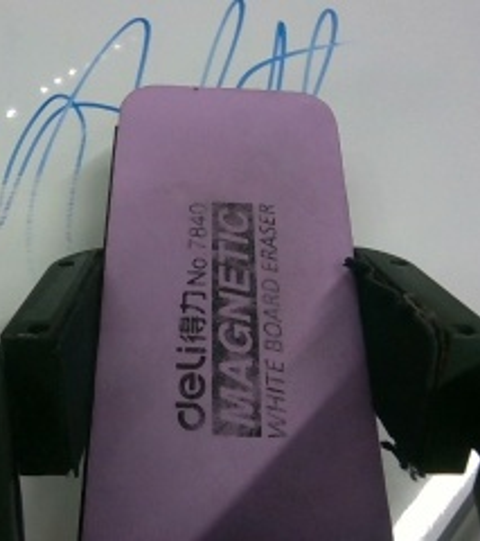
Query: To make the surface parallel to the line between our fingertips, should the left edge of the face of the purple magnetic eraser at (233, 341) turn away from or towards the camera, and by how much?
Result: turn it away from the camera by 2°
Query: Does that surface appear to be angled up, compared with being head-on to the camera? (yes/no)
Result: yes
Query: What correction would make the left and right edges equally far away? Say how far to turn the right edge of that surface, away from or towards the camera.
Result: turn it towards the camera by 8°
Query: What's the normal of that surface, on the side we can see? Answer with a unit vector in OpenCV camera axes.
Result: x=0.14, y=-0.37, z=-0.92
